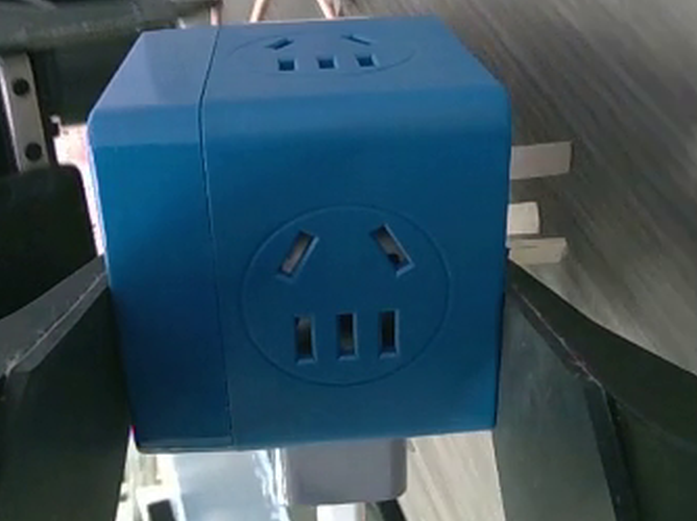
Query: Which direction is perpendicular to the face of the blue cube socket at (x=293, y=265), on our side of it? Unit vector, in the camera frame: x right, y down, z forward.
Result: [0.07, 0.41, -0.91]
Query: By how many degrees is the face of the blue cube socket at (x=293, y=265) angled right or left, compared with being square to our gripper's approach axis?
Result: 4 degrees right
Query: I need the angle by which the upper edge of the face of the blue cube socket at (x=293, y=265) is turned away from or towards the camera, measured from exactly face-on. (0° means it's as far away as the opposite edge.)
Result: 25 degrees towards
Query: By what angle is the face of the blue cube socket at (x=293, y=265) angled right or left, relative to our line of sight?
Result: 1 degree right
